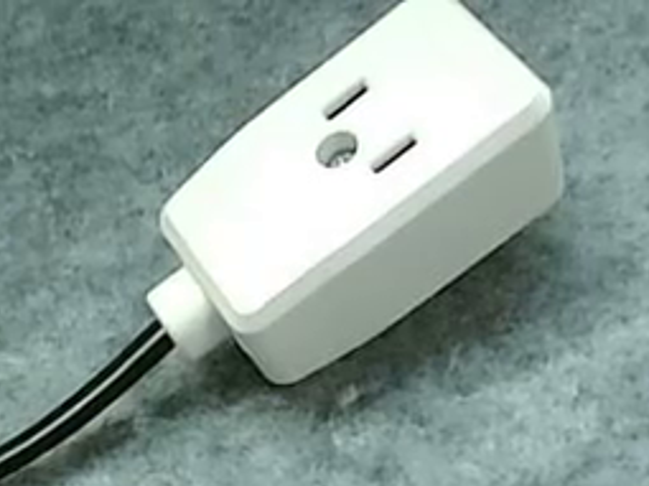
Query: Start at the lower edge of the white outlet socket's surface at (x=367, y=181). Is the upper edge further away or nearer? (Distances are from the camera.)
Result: further away
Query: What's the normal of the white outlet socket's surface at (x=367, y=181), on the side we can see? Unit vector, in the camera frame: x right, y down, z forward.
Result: [-0.30, -0.55, -0.78]
